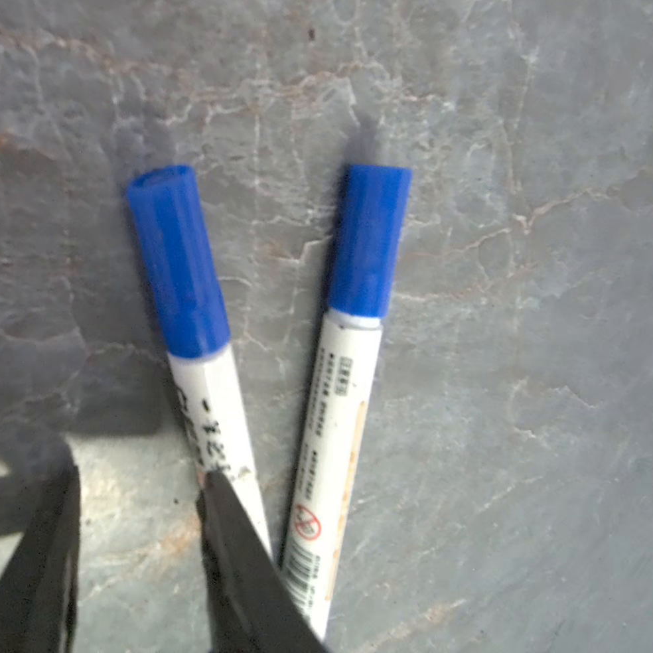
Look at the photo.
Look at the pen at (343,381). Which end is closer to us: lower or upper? upper
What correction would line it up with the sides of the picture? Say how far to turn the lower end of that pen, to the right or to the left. turn it right by 10 deg
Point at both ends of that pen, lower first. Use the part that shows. (299,627) and (381,166)
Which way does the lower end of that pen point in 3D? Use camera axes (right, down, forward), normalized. x=-0.18, y=0.94, z=0.30
